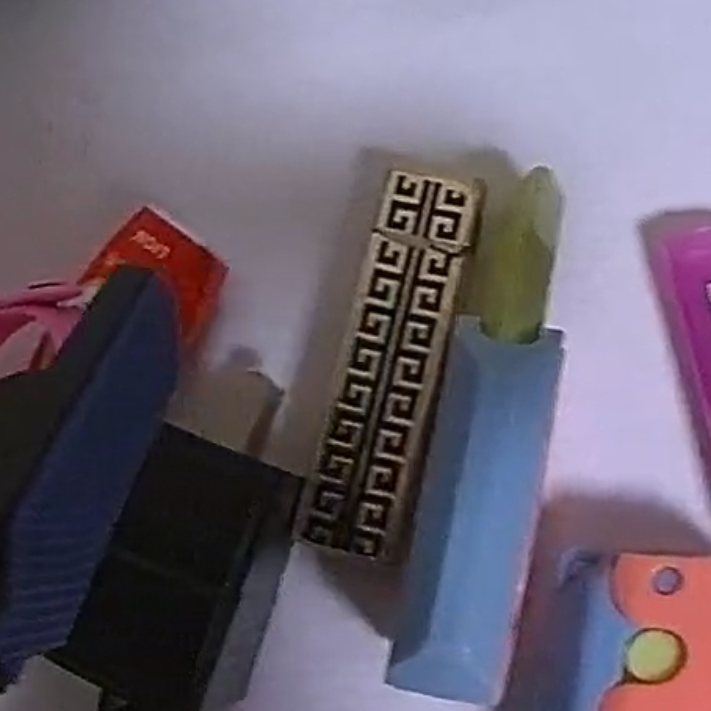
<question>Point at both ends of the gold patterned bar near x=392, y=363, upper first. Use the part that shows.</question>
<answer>x=438, y=170 and x=345, y=555</answer>
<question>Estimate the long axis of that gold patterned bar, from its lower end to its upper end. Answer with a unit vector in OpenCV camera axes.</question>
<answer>x=0.24, y=-0.96, z=0.10</answer>
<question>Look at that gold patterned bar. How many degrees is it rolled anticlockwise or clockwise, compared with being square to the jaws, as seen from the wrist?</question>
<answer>17° clockwise</answer>
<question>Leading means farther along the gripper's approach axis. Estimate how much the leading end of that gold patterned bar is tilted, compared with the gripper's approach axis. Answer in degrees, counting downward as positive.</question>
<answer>-48</answer>
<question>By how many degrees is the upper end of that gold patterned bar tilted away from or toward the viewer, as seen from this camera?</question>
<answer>6° away</answer>
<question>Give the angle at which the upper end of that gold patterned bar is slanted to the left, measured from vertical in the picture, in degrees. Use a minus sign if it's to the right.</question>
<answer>-14</answer>
